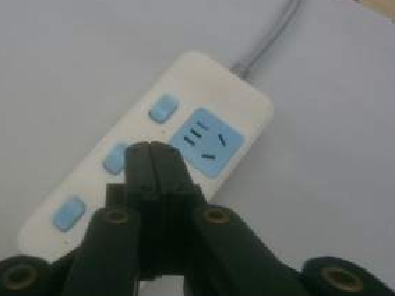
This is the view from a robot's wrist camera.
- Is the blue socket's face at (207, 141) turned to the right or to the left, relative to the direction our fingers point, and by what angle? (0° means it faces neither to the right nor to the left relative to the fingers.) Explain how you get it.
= Normal (right, down, forward): (0.21, -0.33, -0.92)
Fingers: (-0.23, -0.31, 0.92)
Result: Left by 2 deg.
